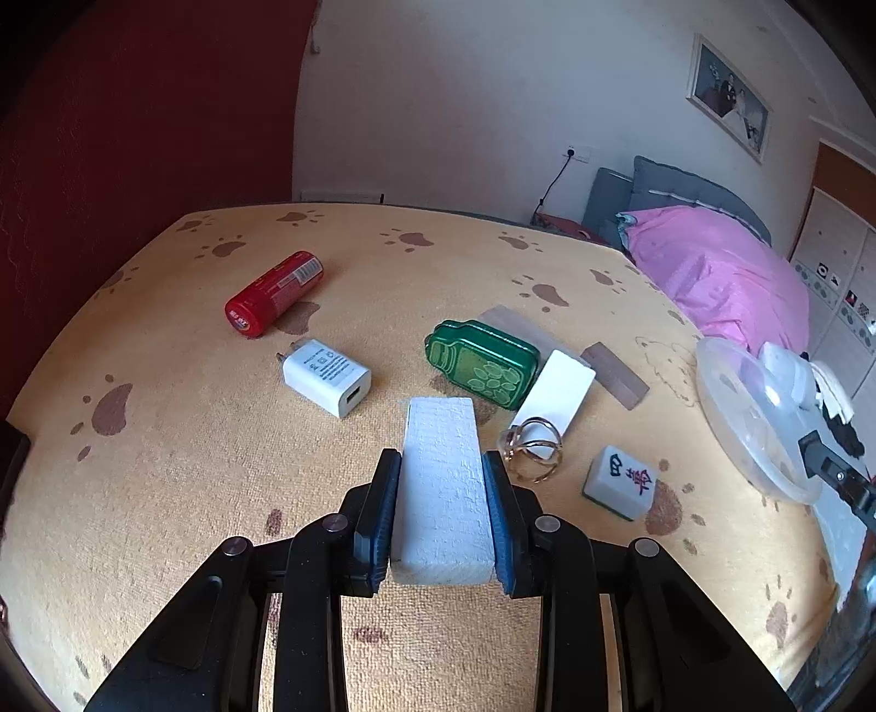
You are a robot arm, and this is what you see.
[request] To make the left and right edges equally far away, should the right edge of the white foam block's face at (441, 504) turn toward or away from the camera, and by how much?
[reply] Turn it toward the camera by 3°
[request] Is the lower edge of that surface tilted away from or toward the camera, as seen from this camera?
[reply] Toward the camera
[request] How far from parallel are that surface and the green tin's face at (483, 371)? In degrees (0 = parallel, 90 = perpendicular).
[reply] 76°
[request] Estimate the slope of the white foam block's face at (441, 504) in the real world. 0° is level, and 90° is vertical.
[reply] 15°
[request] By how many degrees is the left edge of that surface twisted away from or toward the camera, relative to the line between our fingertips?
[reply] Toward the camera by 1°
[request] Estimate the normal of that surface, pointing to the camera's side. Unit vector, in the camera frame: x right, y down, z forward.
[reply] (0.03, -0.88, -0.47)
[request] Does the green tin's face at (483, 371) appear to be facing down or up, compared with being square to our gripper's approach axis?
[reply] Down
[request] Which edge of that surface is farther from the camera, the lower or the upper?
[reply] The lower edge
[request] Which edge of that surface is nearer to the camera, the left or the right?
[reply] The right edge
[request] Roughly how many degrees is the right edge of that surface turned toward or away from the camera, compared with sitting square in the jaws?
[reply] Toward the camera by 29°
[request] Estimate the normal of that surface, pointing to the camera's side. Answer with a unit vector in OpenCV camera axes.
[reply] (-0.47, 0.60, -0.64)
